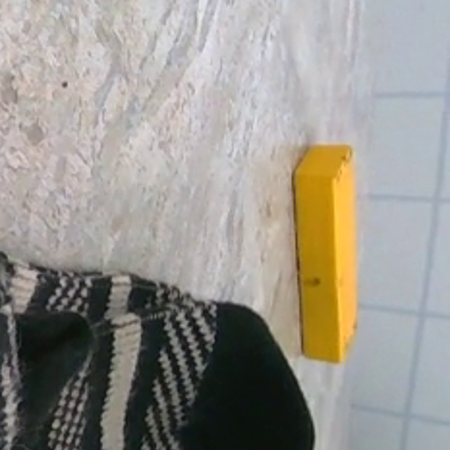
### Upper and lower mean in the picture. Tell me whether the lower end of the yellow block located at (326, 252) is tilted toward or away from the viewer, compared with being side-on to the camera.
away

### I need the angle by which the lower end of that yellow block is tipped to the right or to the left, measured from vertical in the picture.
right by 2 degrees

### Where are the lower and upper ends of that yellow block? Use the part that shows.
(329, 363) and (323, 143)

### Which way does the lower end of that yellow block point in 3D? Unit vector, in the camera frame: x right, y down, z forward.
(0.07, 0.90, 0.44)

